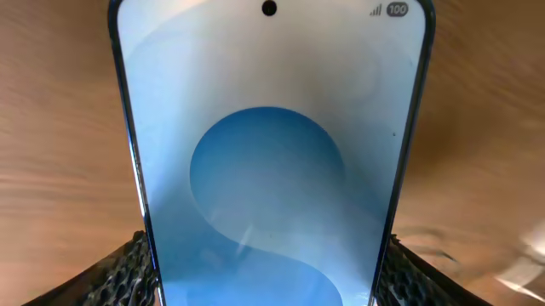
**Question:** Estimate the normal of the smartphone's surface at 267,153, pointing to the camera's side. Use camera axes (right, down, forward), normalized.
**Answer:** [-0.03, 0.36, -0.93]

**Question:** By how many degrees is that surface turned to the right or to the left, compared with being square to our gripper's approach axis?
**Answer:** to the left by 1°

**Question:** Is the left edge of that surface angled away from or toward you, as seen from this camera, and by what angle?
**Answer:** away from me by 3°

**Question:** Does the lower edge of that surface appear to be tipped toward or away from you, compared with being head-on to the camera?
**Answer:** away from me

